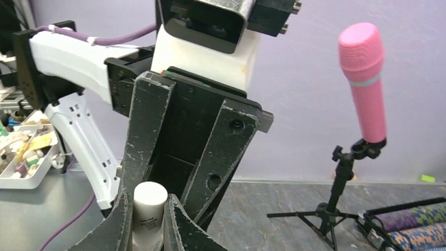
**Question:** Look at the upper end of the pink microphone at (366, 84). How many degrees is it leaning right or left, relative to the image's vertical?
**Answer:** Left by 9 degrees

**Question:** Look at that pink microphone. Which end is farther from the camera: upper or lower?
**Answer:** Lower

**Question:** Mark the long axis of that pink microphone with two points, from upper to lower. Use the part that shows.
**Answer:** (356, 23) and (375, 143)

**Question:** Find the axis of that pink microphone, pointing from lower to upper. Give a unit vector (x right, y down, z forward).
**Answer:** (-0.43, -0.58, -0.70)

